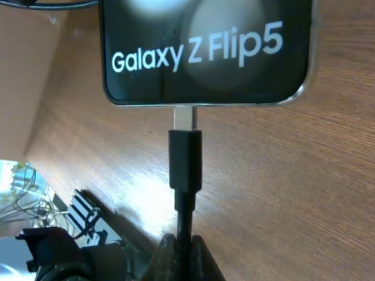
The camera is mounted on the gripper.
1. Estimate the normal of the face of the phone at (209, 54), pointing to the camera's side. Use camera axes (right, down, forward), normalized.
x=-0.51, y=0.12, z=-0.85
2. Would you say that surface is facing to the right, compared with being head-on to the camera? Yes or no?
No
